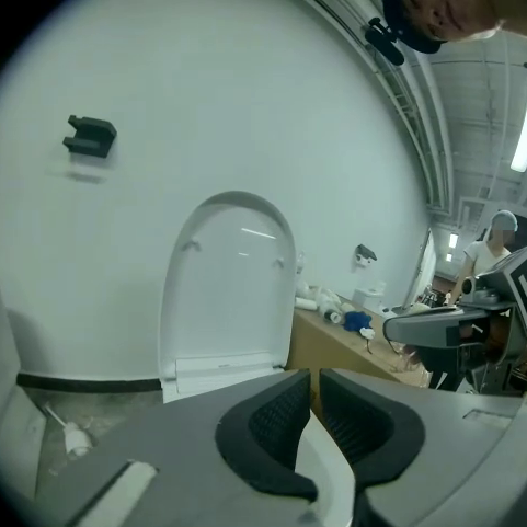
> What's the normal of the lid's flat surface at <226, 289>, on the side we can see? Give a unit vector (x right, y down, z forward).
(0.41, 0.04, -0.91)
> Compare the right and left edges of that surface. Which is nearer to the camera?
left
